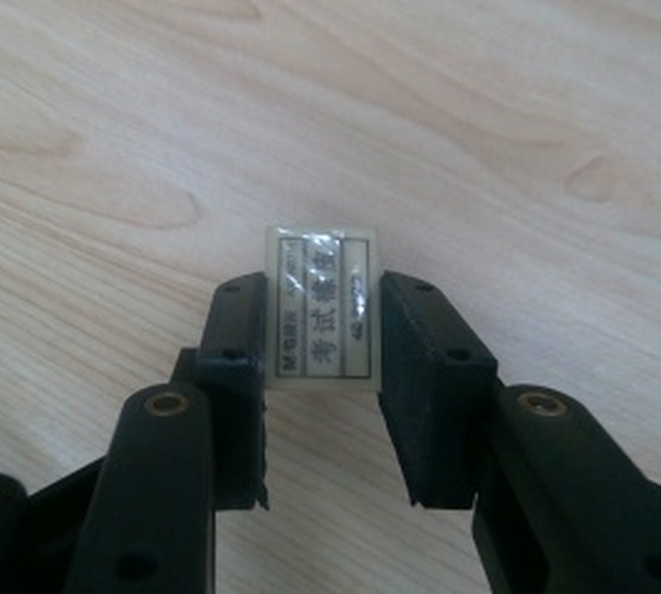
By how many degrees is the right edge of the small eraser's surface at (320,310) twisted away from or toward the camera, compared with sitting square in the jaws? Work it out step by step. Normal (right, down, forward): x=0.12, y=-0.24, z=-0.96
Line between the fingertips: x=0.99, y=0.01, z=0.12
Result: 0°
